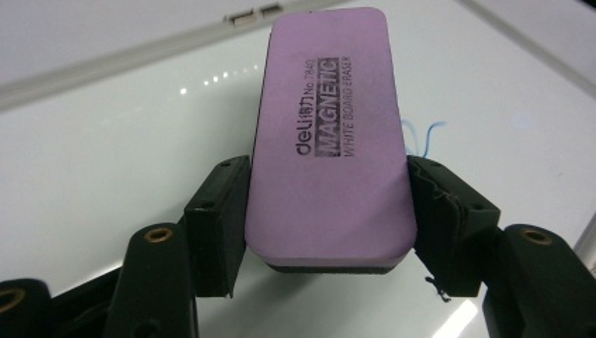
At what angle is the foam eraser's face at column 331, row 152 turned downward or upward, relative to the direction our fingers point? up by 44 degrees
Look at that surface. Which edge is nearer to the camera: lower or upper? lower
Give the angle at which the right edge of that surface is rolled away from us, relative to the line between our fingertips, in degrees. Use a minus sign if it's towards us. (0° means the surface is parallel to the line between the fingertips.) -4
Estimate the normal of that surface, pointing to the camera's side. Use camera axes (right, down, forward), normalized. x=-0.08, y=-0.44, z=-0.90
